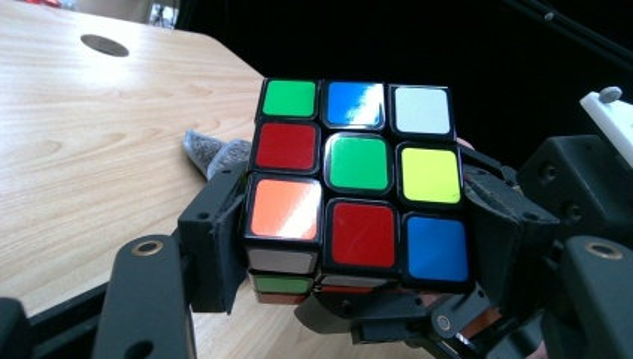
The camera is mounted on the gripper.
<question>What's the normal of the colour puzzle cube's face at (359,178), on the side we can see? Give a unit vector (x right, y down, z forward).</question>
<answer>x=0.02, y=-0.37, z=-0.93</answer>
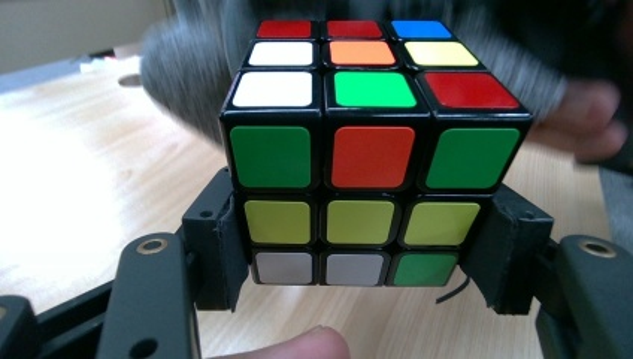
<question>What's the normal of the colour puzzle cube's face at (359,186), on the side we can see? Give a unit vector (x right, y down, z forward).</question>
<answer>x=-0.03, y=0.62, z=-0.79</answer>
